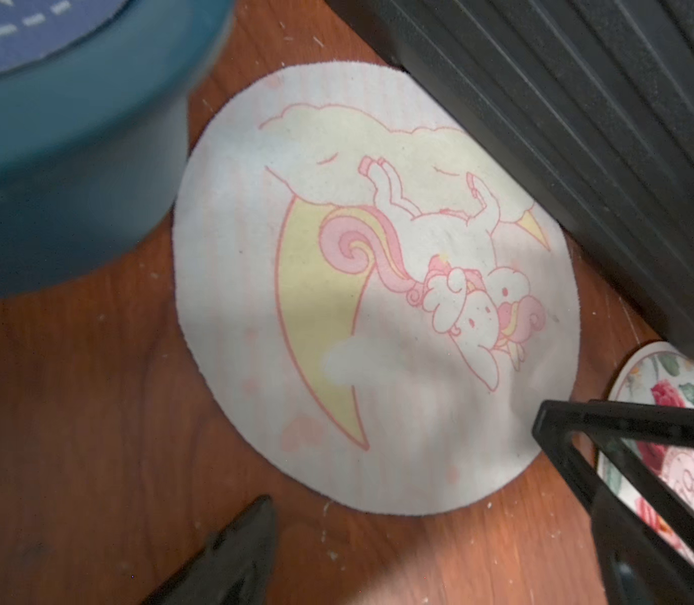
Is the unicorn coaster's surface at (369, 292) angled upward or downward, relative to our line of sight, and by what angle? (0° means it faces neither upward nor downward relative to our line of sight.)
Up by 16°.
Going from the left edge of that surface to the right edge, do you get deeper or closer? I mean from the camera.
Deeper.
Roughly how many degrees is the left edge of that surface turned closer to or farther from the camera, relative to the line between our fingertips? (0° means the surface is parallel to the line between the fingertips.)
Closer by 31°.
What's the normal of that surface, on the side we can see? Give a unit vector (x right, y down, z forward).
[0.28, -0.24, -0.93]
